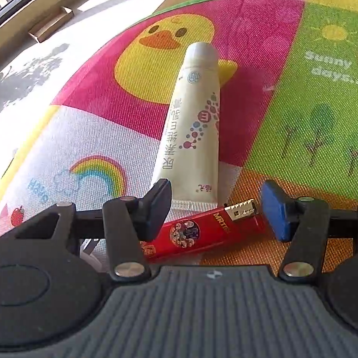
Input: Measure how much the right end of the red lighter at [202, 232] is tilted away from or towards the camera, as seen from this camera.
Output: 6° towards
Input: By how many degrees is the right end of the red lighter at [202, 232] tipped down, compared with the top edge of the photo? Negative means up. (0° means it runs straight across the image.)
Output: -17
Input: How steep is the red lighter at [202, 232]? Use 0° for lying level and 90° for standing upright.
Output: 2°
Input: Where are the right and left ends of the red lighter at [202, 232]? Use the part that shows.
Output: [261, 212] and [142, 249]
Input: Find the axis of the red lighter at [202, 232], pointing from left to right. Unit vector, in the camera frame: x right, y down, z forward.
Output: (0.94, -0.31, -0.11)
